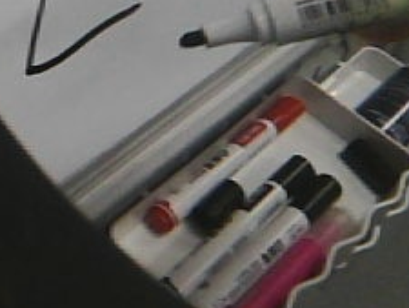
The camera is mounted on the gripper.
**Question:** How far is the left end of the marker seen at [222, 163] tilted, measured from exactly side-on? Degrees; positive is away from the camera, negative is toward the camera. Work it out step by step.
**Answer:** Ends: left [148, 227]; right [298, 98]
Axis, right to left (right, down, forward): [-0.56, 0.48, -0.68]
Result: -44

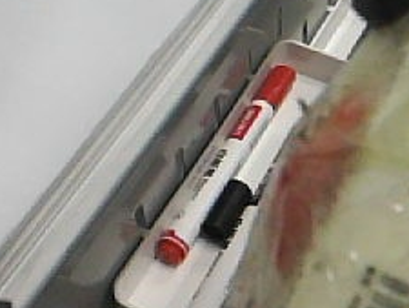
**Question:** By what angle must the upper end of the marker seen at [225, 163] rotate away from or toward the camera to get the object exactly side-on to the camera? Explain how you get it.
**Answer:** Ends: upper [288, 66]; lower [162, 261]
Axis, lower to upper (right, down, forward): [0.45, -0.66, 0.60]
Result: Turn it toward the camera by 38°.

